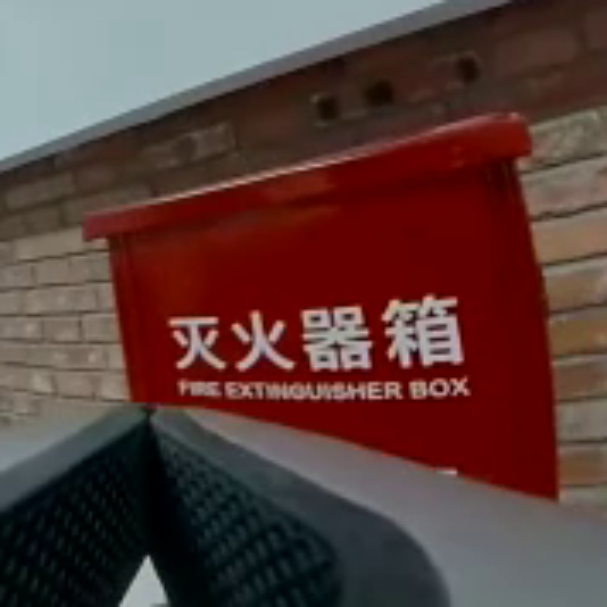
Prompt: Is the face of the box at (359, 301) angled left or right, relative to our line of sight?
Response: Left.

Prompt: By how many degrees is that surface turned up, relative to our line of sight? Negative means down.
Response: -16

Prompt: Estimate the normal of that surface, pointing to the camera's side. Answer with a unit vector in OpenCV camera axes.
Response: x=-0.36, y=0.26, z=-0.89

